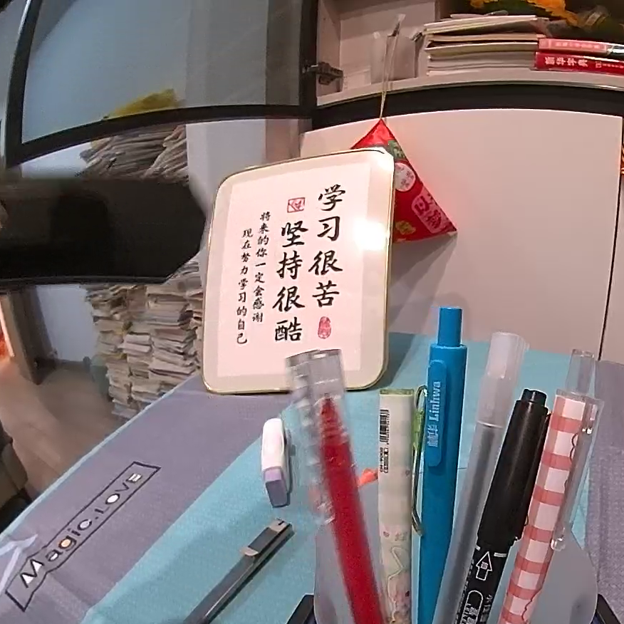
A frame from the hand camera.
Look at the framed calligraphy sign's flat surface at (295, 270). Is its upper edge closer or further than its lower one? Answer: further
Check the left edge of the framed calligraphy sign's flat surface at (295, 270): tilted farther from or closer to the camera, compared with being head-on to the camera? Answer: farther
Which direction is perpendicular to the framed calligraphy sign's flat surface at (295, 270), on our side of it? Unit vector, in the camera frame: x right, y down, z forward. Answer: [-0.35, -0.15, -0.92]
